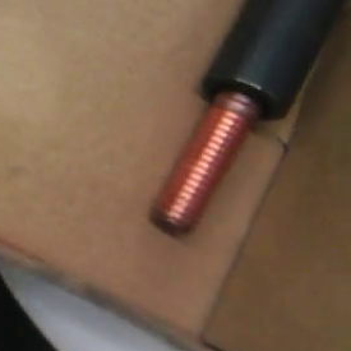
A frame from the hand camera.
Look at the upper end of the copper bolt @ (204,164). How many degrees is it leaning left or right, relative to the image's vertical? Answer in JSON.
{"direction": "right", "degrees": 30}

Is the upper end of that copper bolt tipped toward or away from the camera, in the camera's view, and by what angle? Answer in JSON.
{"direction": "away", "degrees": 13}

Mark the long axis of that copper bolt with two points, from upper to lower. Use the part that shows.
(243,95) and (165,231)

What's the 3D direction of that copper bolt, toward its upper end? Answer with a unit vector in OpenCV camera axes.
(0.47, -0.86, 0.19)

